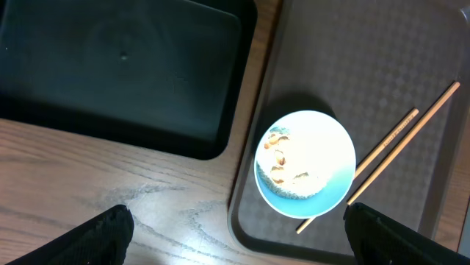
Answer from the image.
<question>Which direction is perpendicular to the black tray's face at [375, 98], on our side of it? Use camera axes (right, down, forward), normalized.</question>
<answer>[0.16, 0.04, -0.99]</answer>
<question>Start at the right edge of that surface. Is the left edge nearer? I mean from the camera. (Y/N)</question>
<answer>Y</answer>
